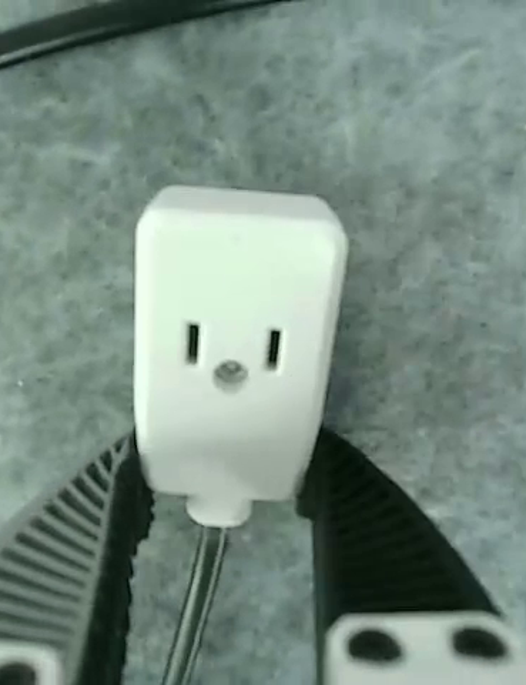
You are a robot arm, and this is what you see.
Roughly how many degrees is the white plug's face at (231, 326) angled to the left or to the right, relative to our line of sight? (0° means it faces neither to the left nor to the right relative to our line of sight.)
Left by 4°.
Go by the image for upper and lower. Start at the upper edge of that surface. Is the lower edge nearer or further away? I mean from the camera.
Further away.
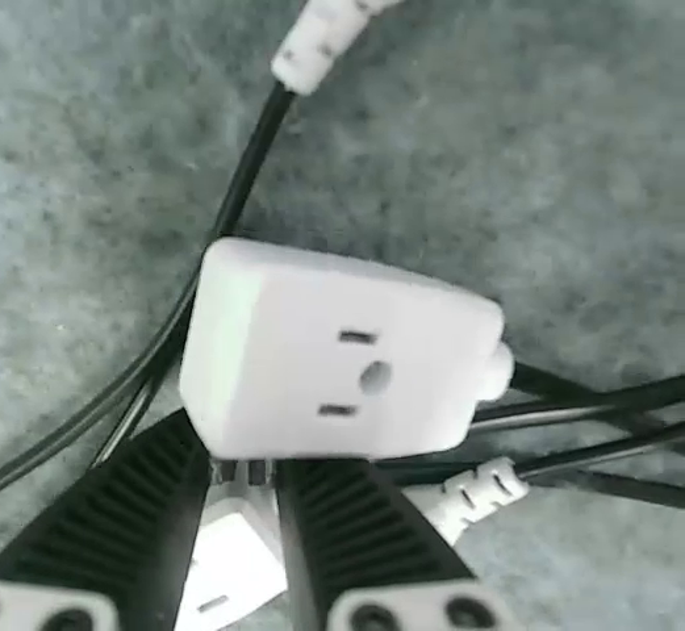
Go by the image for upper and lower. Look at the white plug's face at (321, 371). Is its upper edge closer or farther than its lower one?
Closer.
